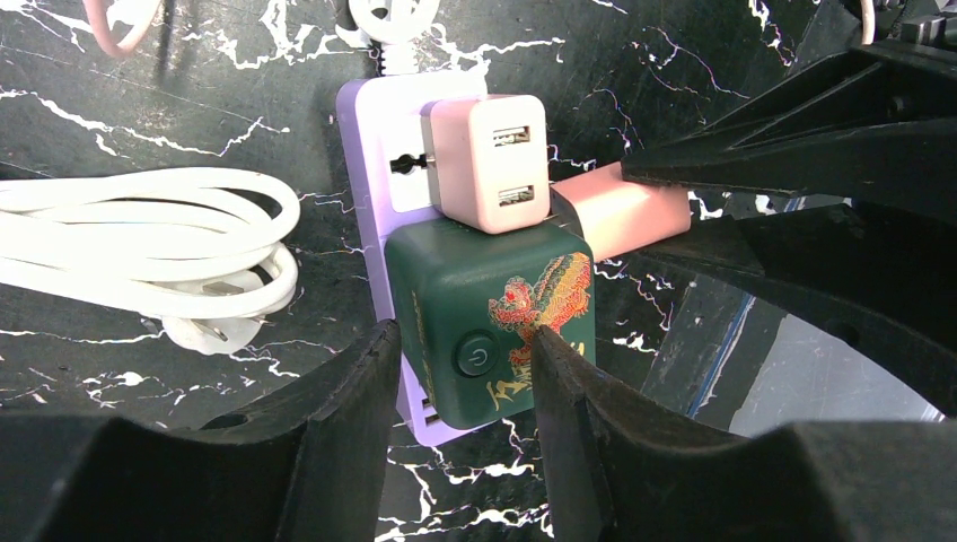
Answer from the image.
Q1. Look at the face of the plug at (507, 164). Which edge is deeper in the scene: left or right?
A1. right

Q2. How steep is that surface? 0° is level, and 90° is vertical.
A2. 3 deg

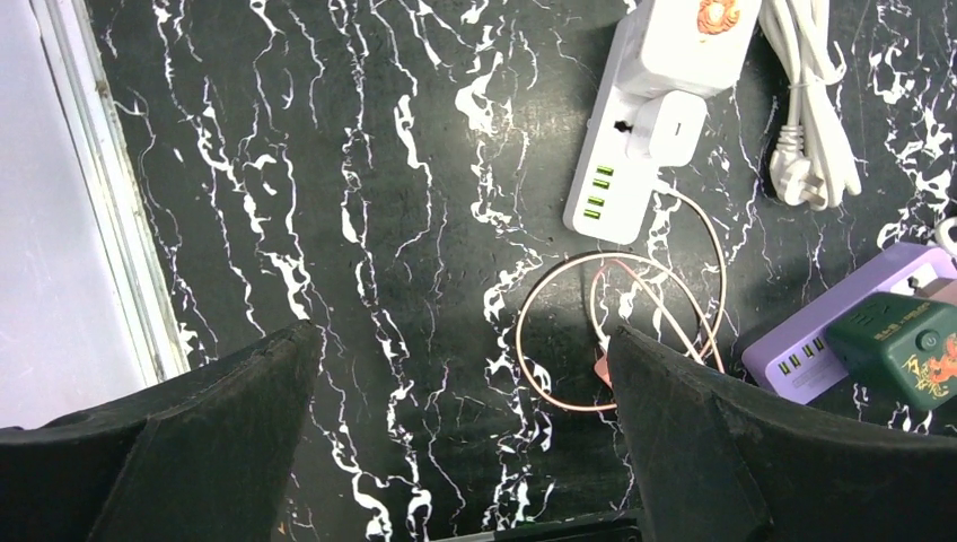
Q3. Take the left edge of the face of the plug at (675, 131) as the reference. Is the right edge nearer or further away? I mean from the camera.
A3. further away

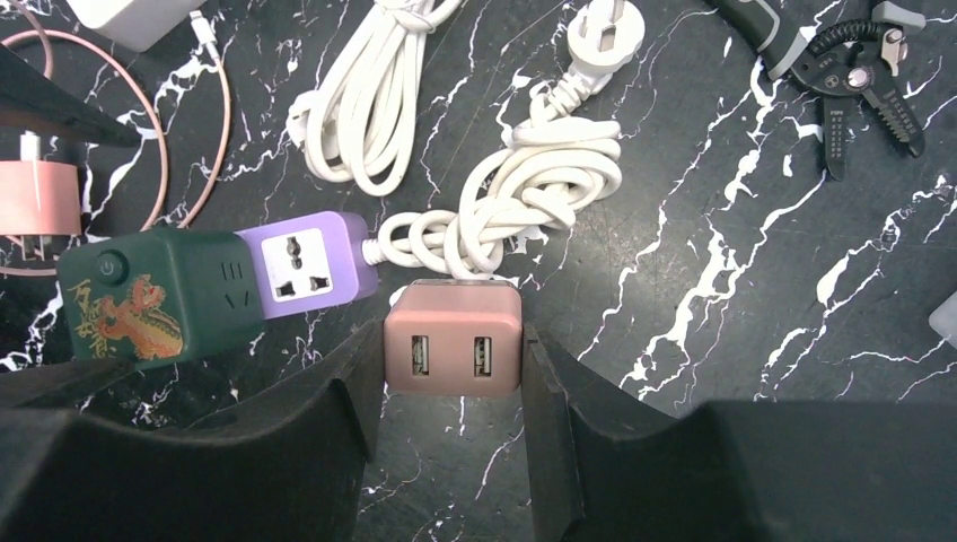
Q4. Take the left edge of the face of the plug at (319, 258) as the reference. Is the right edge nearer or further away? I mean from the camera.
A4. nearer

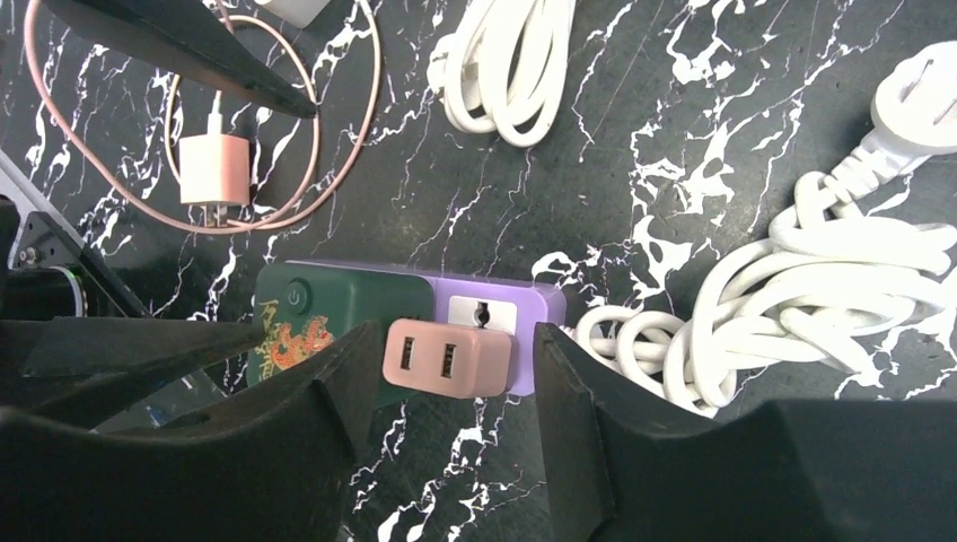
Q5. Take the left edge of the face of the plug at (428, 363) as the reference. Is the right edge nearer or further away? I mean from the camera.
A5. nearer

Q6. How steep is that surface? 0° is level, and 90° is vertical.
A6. 9 deg

